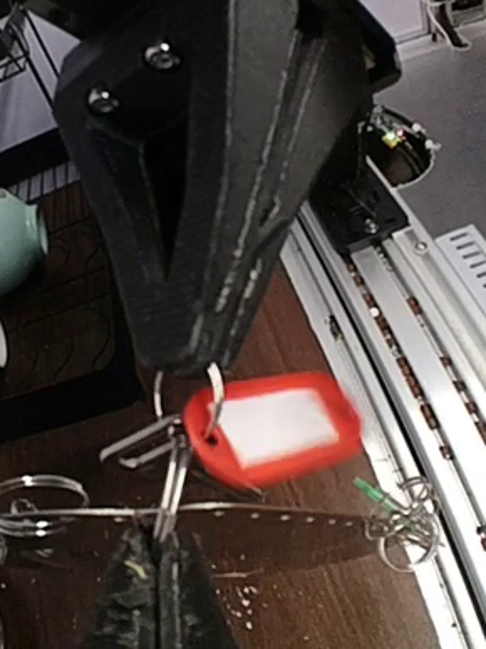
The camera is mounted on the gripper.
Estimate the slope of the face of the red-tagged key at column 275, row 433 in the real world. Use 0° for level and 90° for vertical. 36°
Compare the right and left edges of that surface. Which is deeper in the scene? The right edge
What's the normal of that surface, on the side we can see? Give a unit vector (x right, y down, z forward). x=0.17, y=-0.12, z=-0.98
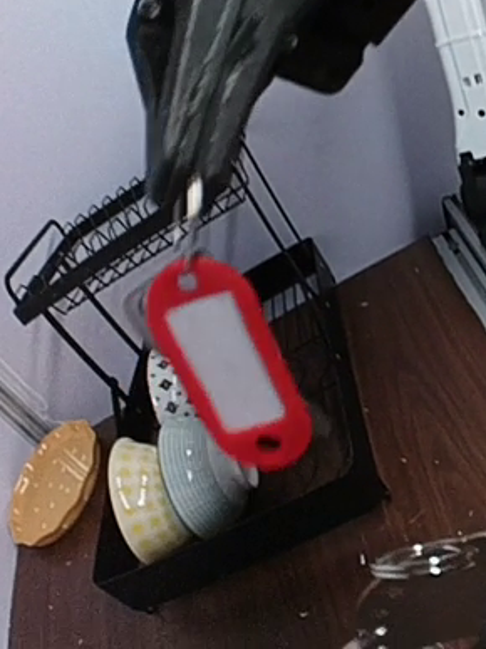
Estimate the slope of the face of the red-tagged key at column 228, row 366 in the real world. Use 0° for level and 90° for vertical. 87°
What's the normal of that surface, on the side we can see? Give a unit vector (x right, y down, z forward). x=0.01, y=0.53, z=-0.85
